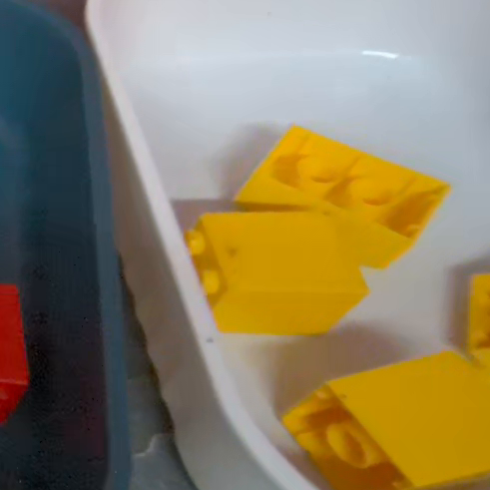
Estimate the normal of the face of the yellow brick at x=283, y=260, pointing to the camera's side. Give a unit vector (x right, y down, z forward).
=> [0.32, -0.53, -0.79]
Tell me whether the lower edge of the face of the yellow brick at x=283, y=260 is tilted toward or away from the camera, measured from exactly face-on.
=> toward
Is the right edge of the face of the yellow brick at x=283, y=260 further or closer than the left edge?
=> further
